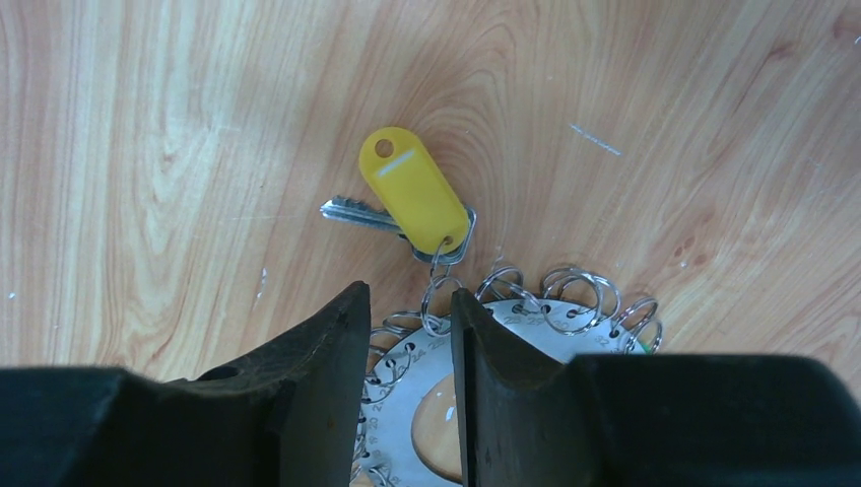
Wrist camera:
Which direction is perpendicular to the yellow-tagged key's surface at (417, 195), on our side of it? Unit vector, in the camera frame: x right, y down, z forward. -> [0.13, 0.35, -0.93]
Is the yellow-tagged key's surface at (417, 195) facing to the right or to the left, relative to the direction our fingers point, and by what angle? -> right by 9 degrees
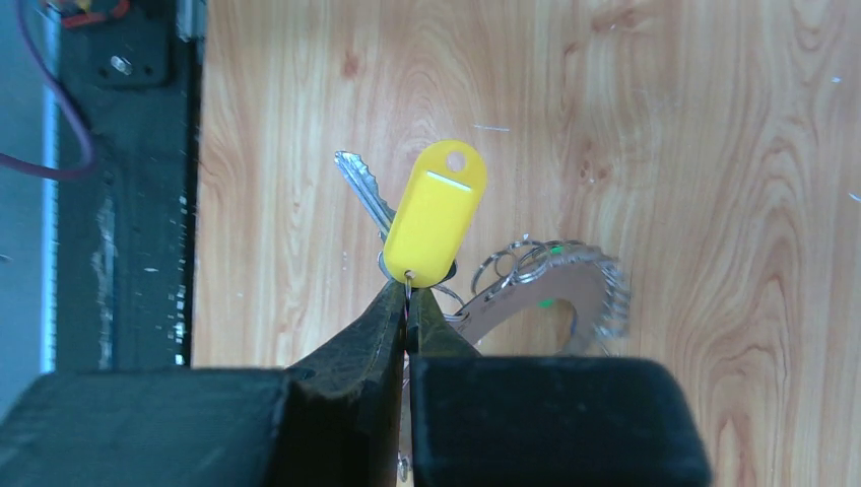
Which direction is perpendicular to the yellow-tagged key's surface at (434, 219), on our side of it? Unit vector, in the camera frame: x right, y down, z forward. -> [-0.11, 0.33, -0.94]
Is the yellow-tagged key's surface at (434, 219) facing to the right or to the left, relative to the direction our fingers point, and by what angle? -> left by 7 degrees
